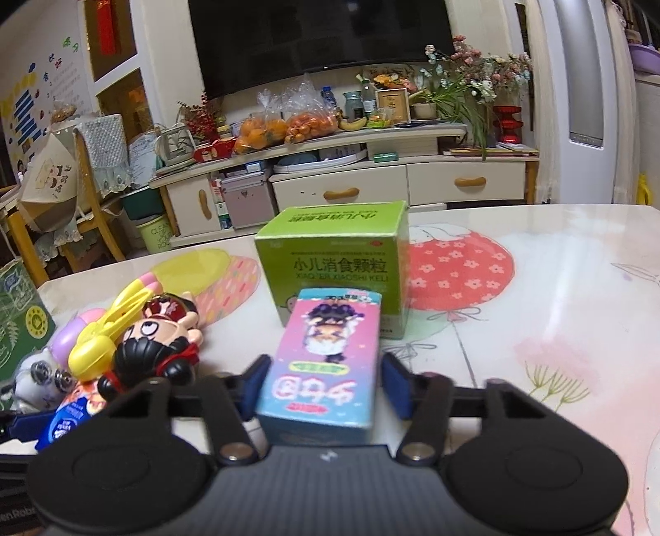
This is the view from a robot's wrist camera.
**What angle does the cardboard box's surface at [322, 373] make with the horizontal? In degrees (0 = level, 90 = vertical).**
5 degrees

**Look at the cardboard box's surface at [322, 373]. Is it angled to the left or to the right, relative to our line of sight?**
left

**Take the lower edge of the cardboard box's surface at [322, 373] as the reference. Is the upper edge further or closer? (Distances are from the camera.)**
further

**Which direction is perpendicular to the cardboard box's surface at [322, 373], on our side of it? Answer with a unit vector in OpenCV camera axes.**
[-0.09, -0.84, -0.54]

